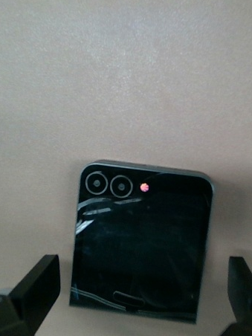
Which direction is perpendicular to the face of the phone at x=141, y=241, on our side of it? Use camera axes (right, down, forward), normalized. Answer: x=-0.18, y=0.10, z=-0.98
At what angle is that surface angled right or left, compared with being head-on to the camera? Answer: 8 degrees left.
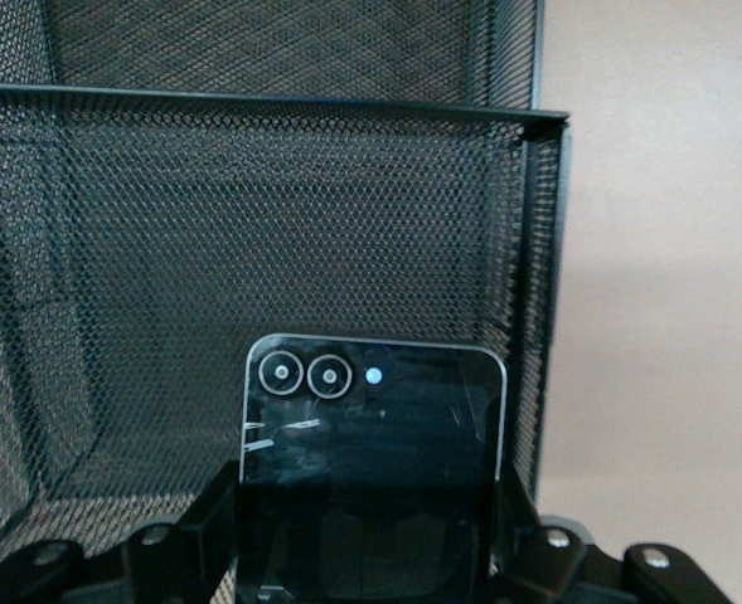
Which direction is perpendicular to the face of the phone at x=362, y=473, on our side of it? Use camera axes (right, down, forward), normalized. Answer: x=-0.05, y=-0.02, z=-1.00
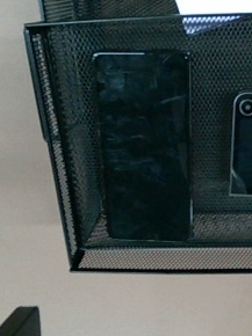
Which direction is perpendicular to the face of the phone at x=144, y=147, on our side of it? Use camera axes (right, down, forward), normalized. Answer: x=-0.24, y=0.40, z=-0.89
